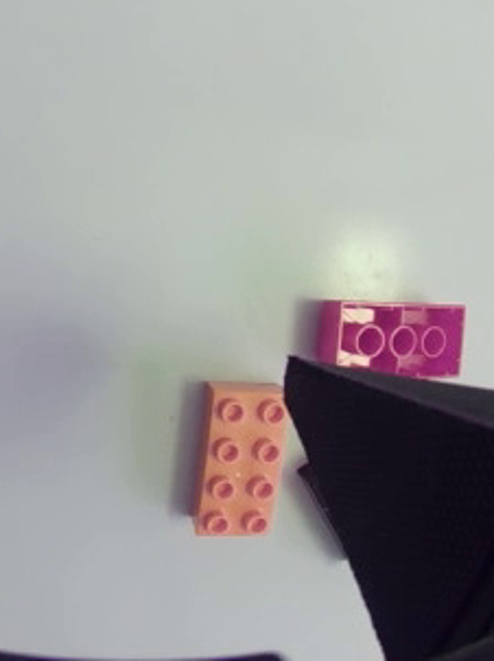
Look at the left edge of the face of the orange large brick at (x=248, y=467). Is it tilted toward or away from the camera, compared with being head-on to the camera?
Toward the camera
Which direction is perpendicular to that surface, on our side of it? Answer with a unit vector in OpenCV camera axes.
x=0.19, y=0.06, z=-0.98
